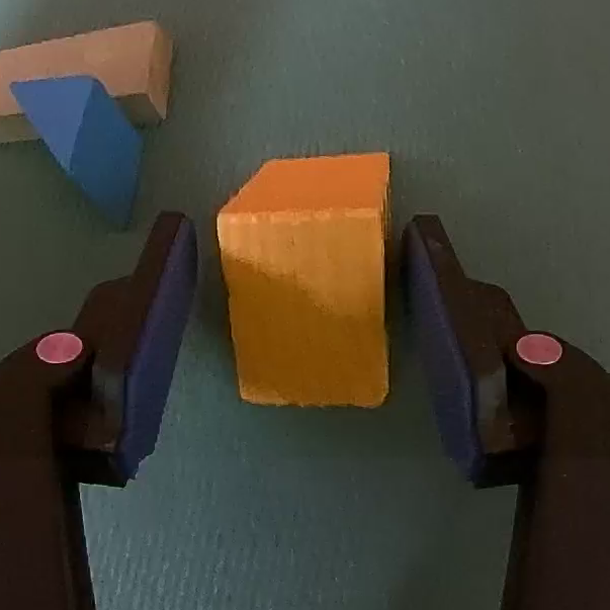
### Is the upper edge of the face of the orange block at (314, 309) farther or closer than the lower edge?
closer

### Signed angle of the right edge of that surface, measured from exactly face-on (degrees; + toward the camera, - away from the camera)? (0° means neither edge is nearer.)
10

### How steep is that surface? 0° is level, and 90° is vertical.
42 deg

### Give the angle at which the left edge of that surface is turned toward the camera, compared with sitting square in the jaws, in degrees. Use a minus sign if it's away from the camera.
-12

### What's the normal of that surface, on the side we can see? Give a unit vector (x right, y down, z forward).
(-0.18, 0.40, -0.90)

